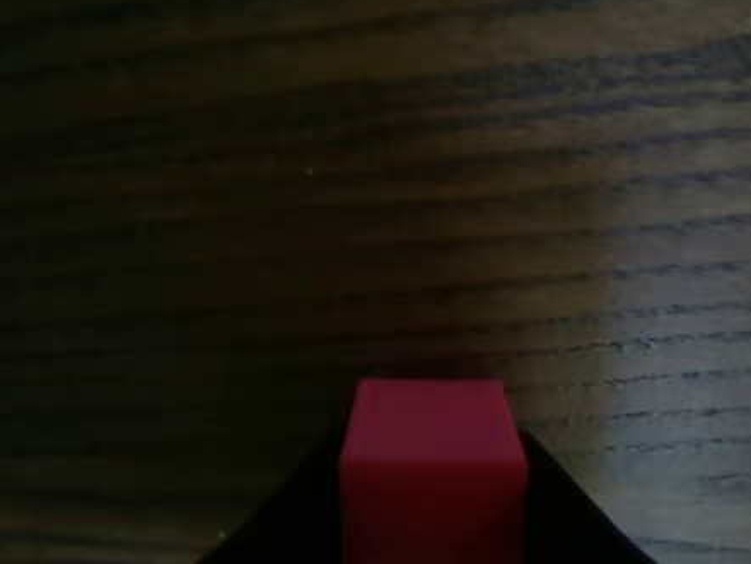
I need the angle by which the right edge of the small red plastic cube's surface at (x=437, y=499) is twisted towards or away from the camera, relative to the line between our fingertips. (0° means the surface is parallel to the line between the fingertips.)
Away by 6 degrees
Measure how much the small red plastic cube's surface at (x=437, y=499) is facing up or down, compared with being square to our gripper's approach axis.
Up by 20 degrees
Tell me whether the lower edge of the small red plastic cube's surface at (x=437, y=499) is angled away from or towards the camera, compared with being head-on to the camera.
Away
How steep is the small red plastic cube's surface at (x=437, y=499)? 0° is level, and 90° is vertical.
5 degrees
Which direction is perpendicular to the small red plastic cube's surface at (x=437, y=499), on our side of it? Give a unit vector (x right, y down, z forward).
[-0.05, 0.16, -0.99]
